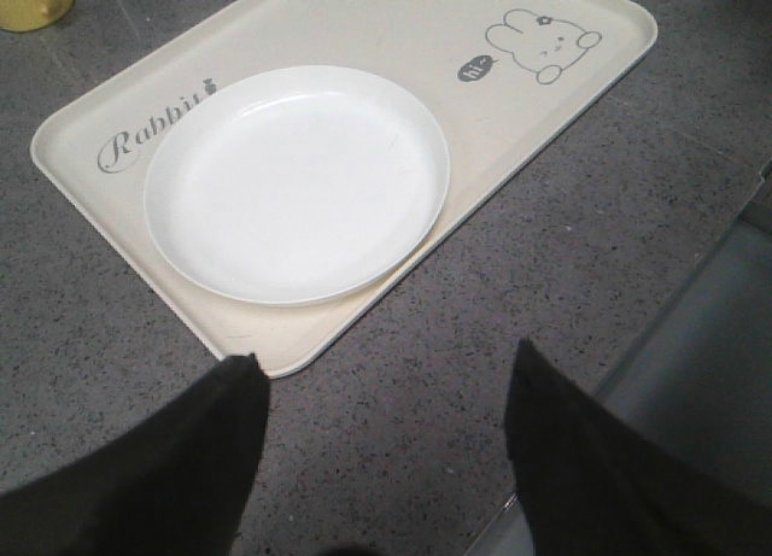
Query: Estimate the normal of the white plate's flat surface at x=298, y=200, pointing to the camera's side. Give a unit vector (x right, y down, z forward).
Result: (-0.08, -0.50, -0.86)
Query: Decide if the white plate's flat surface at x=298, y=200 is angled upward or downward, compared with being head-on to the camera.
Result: upward
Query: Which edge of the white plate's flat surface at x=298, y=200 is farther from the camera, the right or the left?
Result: the left edge
